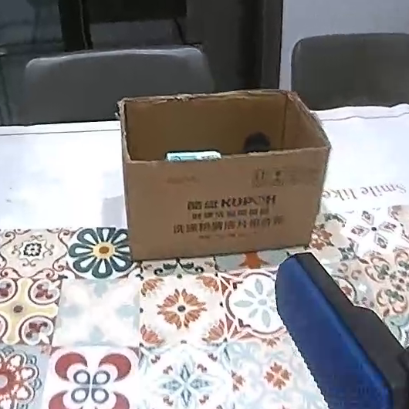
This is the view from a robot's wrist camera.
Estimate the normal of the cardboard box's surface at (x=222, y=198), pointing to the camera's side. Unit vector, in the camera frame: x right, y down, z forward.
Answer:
(0.15, 0.65, -0.75)
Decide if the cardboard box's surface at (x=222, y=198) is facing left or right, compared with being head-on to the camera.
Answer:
Right
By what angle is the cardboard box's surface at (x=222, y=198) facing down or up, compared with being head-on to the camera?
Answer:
40 degrees down
